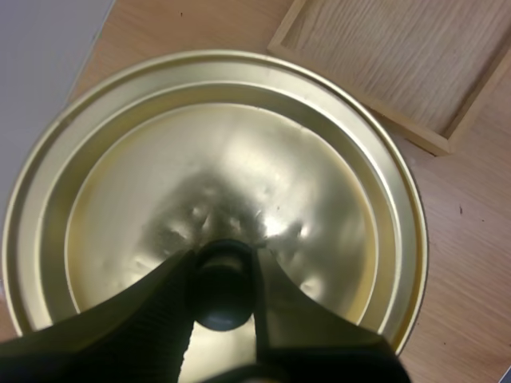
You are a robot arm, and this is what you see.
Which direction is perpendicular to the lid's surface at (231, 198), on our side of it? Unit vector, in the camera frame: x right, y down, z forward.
x=0.00, y=0.09, z=-1.00
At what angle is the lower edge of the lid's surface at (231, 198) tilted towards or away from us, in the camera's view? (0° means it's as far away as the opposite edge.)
6 deg away.
